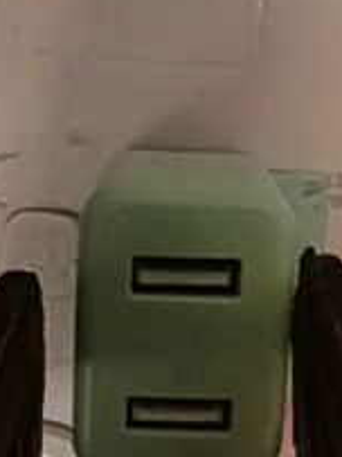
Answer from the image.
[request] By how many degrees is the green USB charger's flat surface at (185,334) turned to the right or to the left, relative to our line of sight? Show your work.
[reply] Normal (right, down, forward): (-0.02, 0.21, -0.98)
Result: 0°
